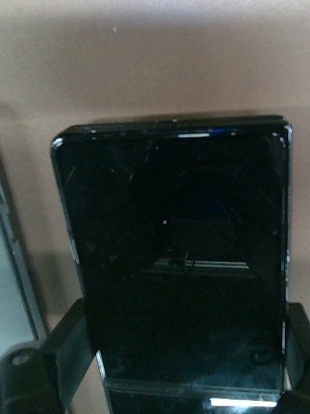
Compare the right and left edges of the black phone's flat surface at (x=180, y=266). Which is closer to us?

the right edge

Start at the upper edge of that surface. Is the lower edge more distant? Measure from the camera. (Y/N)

Y

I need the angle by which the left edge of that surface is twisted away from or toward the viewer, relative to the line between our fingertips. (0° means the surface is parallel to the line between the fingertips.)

away from the viewer by 4 degrees

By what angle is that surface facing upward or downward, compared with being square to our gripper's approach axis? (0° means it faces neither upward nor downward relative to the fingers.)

downward by 13 degrees

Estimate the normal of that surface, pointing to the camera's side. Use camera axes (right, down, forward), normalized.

[-0.21, 0.41, -0.89]

